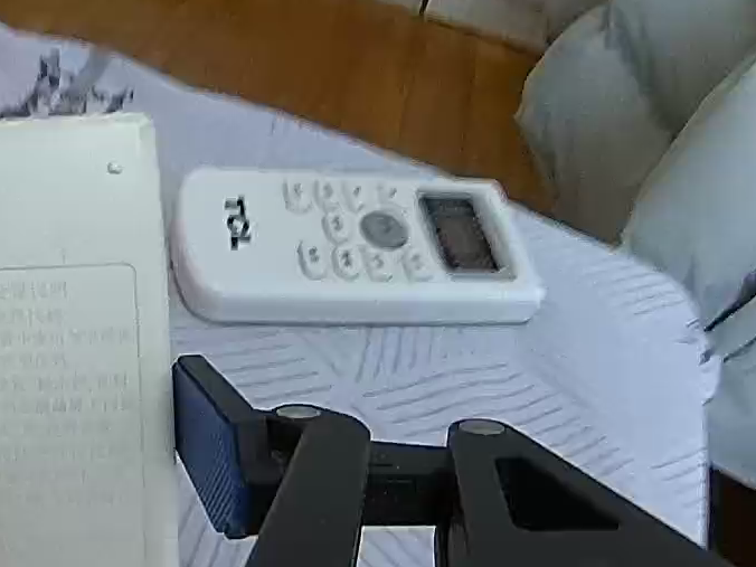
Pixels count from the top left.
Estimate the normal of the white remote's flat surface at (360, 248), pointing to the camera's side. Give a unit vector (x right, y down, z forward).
(0.31, -0.64, -0.70)

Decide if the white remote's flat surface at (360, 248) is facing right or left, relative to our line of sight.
right

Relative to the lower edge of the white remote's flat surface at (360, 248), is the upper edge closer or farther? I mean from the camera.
farther

